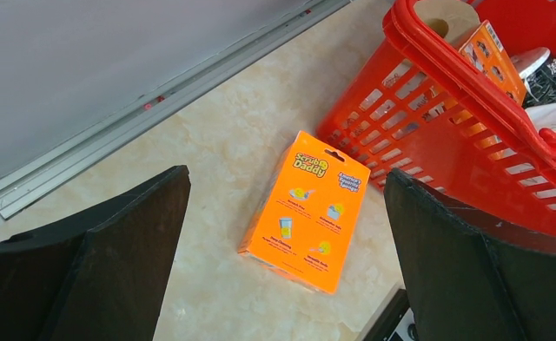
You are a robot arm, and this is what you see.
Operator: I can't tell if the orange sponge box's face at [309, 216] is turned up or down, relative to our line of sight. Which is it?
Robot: up
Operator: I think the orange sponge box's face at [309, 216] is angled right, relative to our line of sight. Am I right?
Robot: yes
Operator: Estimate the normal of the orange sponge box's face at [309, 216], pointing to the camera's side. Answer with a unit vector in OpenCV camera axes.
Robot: x=0.31, y=-0.28, z=-0.91
